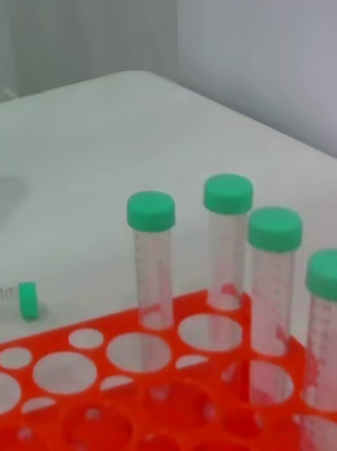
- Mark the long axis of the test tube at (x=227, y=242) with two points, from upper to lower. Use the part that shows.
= (x=228, y=174) and (x=226, y=310)
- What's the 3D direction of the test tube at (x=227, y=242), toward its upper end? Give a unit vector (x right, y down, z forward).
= (-0.01, -0.78, -0.62)
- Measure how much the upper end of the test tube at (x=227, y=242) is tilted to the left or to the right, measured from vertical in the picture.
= Right by 1°
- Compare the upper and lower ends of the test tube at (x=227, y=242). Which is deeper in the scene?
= Lower
